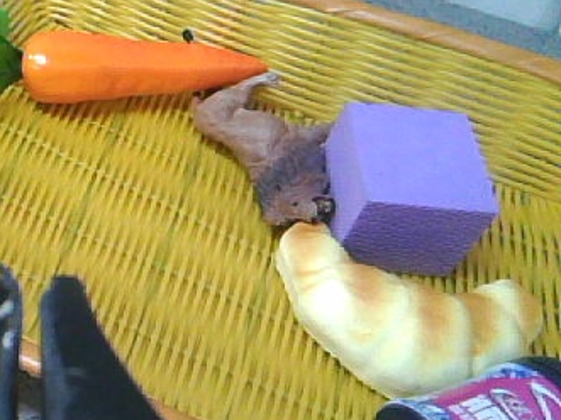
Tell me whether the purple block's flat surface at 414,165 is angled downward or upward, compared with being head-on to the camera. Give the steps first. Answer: Normal (right, down, forward): [0.27, -0.57, -0.77]
Result: up
